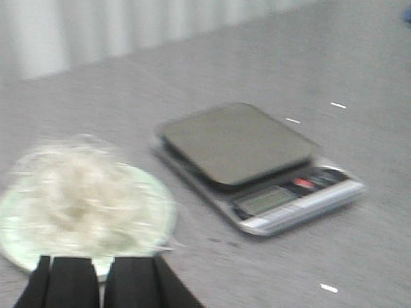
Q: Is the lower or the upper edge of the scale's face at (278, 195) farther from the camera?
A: Upper
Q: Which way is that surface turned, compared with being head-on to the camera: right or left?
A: Right
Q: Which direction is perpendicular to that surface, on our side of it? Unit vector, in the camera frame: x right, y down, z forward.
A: (0.11, -0.78, -0.62)
